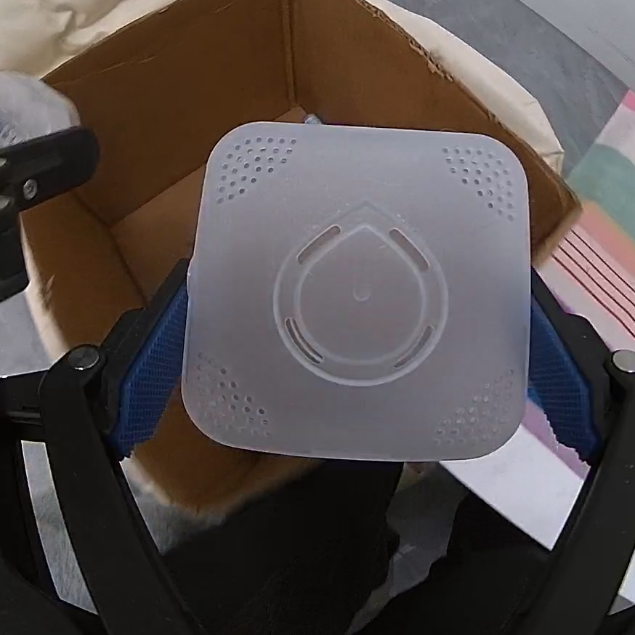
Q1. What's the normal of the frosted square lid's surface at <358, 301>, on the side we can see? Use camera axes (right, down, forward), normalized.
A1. x=-0.08, y=0.08, z=-0.99

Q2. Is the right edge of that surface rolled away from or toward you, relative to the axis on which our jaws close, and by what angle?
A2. 0 deg

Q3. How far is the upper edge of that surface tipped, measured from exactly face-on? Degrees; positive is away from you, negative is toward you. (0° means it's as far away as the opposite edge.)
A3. -2

